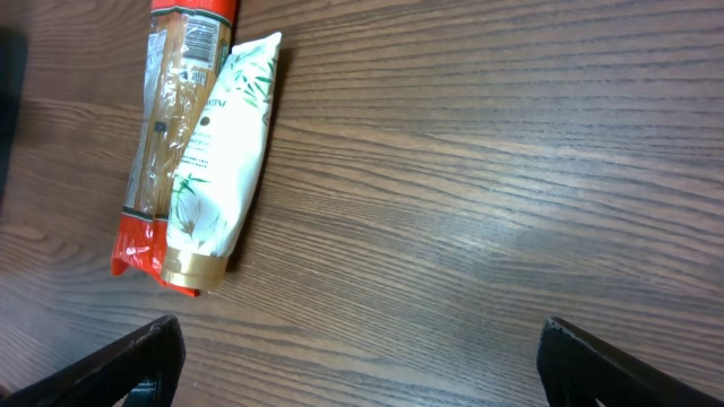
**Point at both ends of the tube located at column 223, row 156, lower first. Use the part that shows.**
column 183, row 287 and column 264, row 26

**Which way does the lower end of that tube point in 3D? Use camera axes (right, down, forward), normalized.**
(-0.28, 0.96, -0.03)

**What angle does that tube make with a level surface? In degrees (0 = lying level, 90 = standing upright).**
4 degrees.

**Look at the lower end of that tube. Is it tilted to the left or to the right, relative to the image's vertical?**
Left.

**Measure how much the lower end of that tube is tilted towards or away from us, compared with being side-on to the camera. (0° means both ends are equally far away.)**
Towards by 3 degrees.

